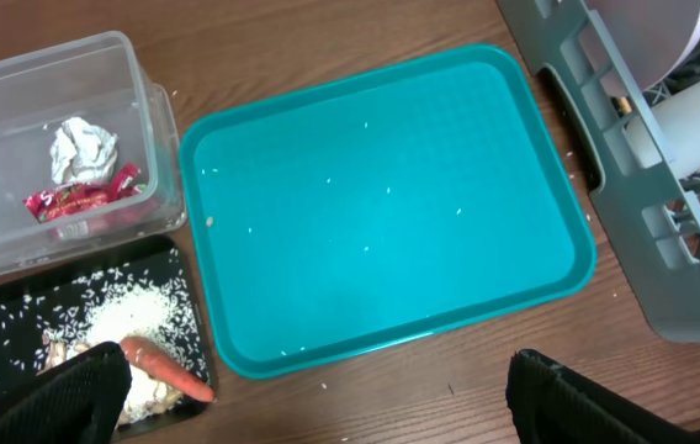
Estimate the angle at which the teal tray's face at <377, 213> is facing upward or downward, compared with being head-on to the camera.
up by 13 degrees
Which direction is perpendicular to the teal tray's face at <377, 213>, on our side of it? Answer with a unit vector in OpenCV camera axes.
[0.02, -0.21, -0.98]
